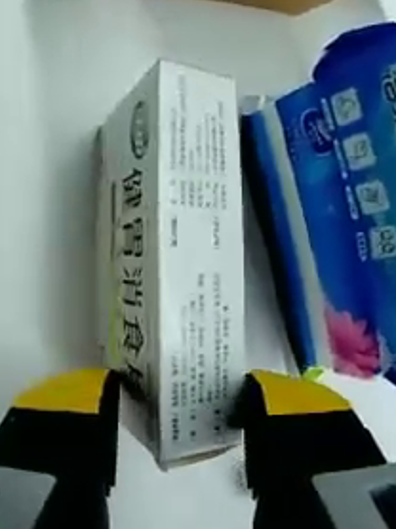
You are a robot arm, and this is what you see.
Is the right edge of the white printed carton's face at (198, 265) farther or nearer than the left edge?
Farther.

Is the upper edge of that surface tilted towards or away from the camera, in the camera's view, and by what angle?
0 degrees.

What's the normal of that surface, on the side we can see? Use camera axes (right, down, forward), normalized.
x=0.45, y=0.00, z=-0.89

